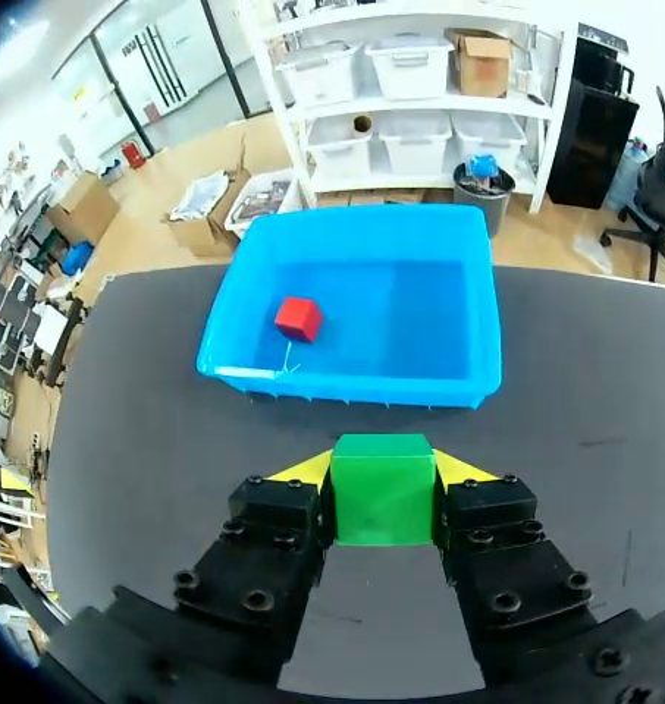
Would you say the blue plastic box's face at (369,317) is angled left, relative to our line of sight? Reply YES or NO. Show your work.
Normal (right, down, forward): x=-0.28, y=-0.38, z=-0.88
Result: YES
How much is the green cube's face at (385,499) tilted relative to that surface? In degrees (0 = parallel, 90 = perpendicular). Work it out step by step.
Normal (right, down, forward): x=-0.16, y=-0.11, z=-0.98
Other normal: x=-0.28, y=-0.38, z=-0.88
Result: 18 degrees
